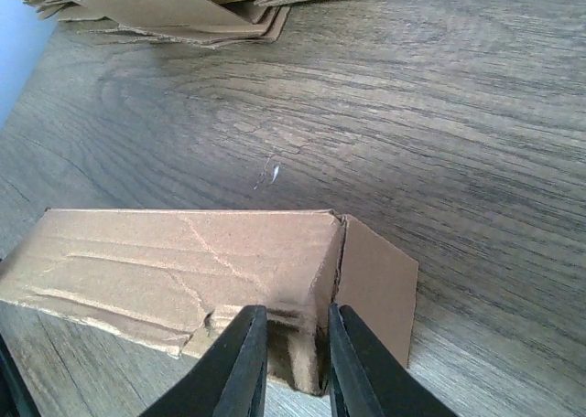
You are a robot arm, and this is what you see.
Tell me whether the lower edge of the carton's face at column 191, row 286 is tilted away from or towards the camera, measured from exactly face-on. Towards
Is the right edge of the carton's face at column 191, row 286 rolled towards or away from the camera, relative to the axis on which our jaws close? Towards
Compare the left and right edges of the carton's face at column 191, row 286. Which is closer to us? Right
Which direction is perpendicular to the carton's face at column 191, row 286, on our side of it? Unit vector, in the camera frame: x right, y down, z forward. x=-0.45, y=-0.49, z=-0.75
